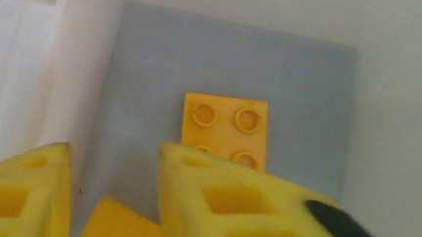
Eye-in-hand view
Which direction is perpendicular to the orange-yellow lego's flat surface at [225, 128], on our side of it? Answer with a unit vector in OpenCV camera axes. (0.06, -0.04, -1.00)
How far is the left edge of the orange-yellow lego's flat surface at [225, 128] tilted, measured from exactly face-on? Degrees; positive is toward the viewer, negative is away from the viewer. 6
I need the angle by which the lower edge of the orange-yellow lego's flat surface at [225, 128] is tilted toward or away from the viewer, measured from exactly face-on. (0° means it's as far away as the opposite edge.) toward by 1 deg
